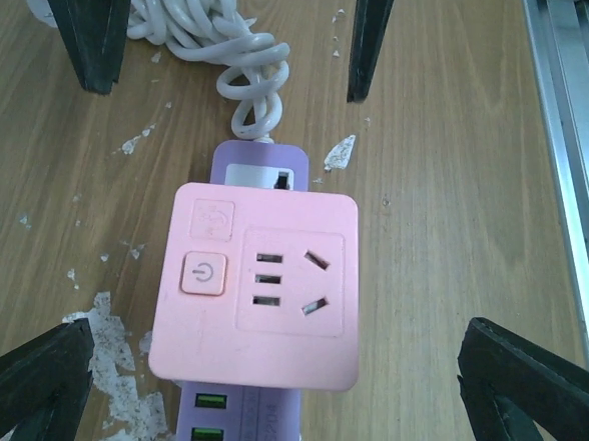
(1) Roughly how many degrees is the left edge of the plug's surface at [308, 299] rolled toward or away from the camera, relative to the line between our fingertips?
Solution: Toward by 3°.
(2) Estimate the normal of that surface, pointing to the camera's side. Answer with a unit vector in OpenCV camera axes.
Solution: x=0.10, y=-0.32, z=-0.94
